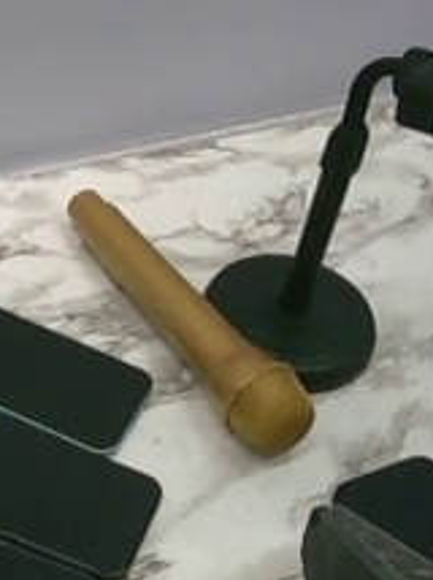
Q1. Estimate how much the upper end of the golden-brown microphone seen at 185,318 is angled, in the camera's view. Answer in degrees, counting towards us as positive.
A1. -39

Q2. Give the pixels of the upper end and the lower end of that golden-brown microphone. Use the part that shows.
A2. 74,196 and 298,441

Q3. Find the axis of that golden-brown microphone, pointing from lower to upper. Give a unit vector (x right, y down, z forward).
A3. (-0.55, -0.57, 0.61)

